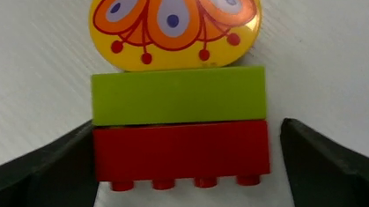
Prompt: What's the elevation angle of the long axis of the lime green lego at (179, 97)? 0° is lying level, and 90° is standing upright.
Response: 0 deg

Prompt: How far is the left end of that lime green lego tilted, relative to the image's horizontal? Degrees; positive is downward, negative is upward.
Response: 2

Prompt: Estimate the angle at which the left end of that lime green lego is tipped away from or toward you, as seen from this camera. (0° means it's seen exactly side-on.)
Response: away by 7 deg

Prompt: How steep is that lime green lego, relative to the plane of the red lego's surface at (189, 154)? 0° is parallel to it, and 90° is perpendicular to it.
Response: 0 deg

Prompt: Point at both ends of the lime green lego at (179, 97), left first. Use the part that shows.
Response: (92, 100) and (265, 94)

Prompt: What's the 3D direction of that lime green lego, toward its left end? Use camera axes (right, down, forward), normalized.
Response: [-0.99, 0.03, 0.10]

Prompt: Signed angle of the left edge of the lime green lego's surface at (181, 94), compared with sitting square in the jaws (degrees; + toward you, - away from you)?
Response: -3

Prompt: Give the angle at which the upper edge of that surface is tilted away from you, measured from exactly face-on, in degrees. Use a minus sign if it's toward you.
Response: -1

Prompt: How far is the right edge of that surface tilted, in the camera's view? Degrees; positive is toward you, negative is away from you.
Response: 6

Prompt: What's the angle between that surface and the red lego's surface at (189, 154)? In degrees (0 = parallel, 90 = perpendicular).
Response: 2 deg

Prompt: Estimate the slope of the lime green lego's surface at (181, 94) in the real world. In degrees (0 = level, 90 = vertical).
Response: 1 deg

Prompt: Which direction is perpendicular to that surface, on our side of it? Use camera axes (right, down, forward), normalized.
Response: [-0.10, 0.04, -0.99]

